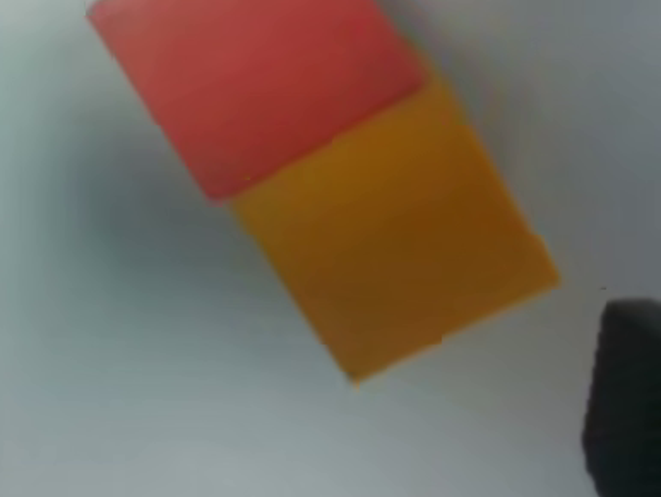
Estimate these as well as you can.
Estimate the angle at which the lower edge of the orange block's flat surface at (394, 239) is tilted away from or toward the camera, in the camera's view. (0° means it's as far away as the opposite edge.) 19° away
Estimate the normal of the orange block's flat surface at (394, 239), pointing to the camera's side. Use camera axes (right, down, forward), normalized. (0.13, 0.33, -0.93)
